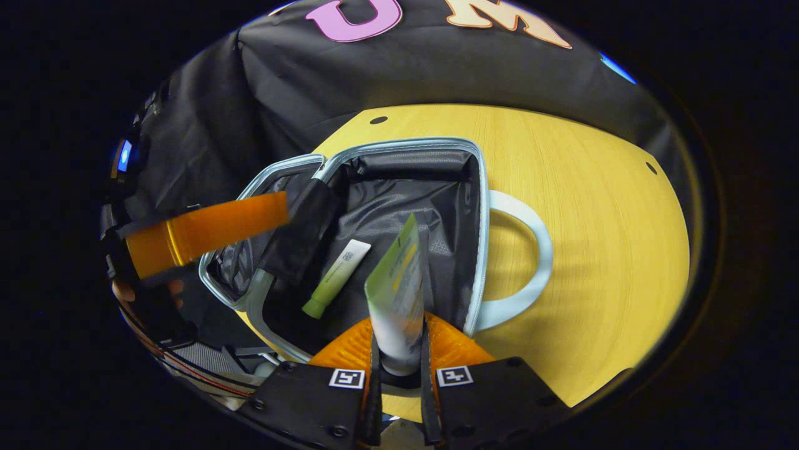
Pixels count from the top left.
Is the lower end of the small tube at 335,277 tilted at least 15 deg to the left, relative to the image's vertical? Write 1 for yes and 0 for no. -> 1
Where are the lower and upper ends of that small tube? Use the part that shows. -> 309,316 and 362,239
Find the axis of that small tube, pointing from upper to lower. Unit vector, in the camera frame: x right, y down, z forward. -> x=-0.46, y=0.77, z=-0.44
